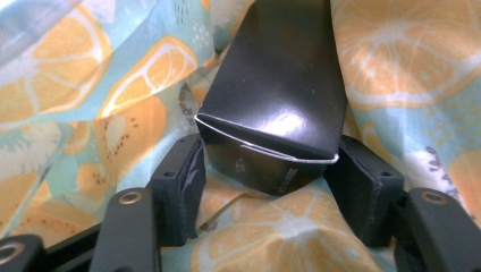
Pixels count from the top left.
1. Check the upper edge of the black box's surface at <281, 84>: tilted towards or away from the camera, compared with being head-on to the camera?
Away from the camera
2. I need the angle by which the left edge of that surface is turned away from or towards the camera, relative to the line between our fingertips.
1 degree away from the camera
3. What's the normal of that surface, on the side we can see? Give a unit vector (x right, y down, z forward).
[-0.01, -0.43, -0.90]
